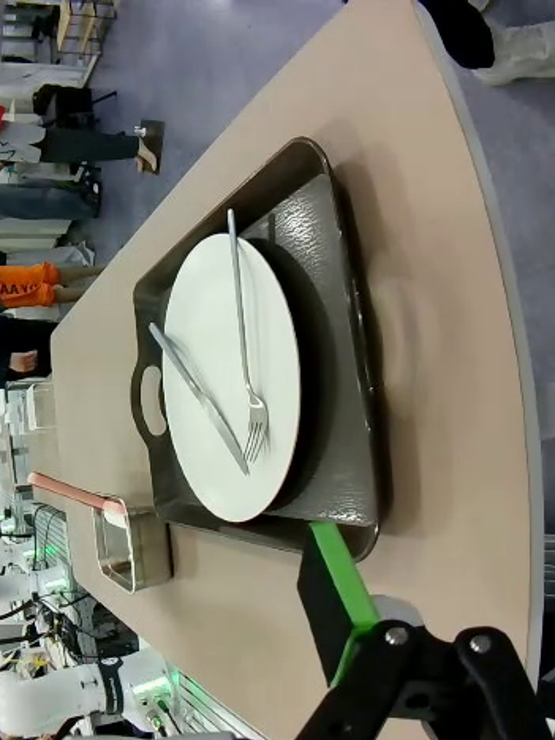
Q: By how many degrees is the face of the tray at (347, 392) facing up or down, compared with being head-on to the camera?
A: down by 5°
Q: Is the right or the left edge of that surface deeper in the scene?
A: left
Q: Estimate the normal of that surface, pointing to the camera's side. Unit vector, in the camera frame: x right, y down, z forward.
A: (-0.79, 0.04, -0.61)
